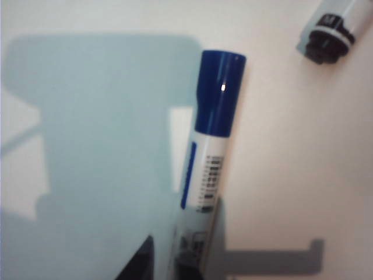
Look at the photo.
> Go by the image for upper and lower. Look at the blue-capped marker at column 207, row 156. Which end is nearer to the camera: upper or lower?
upper
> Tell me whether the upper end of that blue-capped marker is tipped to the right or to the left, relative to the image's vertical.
right
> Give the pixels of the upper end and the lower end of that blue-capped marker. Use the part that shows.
column 226, row 51 and column 186, row 266
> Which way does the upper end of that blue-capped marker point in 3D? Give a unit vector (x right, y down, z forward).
[0.16, -0.97, -0.17]
